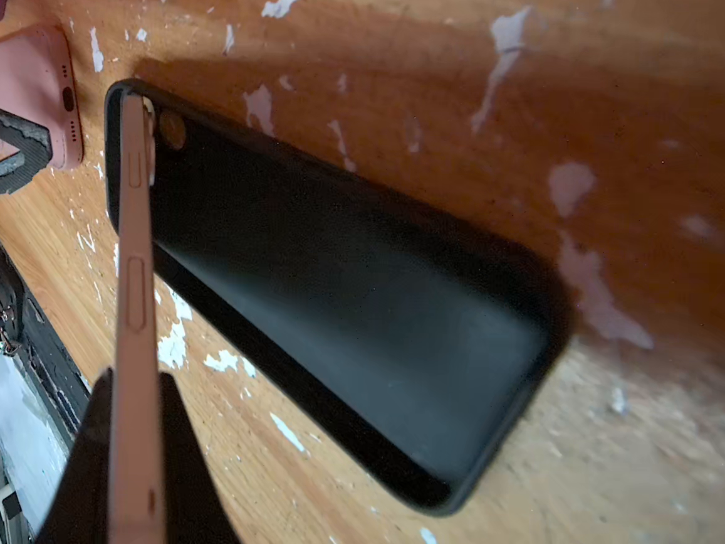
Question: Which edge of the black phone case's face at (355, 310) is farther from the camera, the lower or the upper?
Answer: Lower

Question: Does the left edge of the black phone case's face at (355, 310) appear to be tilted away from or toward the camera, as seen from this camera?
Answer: Away

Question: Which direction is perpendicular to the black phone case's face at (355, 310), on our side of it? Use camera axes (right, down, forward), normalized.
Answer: (-0.45, 0.39, -0.81)

